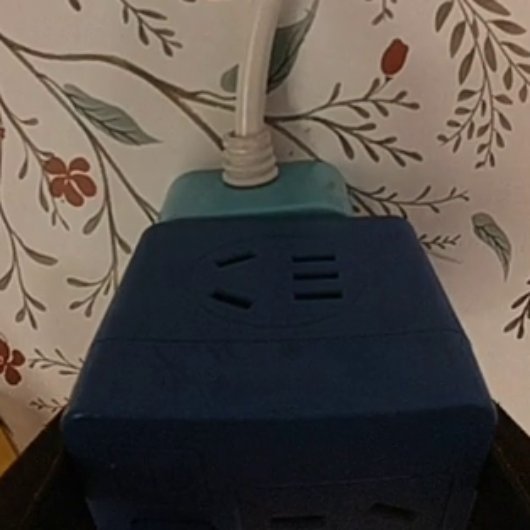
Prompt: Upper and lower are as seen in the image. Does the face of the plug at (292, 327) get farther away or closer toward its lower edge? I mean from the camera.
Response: closer

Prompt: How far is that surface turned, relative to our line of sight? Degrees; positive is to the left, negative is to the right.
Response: 0

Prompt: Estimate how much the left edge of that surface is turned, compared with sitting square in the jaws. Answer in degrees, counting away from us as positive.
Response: 0

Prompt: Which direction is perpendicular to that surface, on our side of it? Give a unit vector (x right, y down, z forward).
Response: (-0.03, -0.85, -0.53)

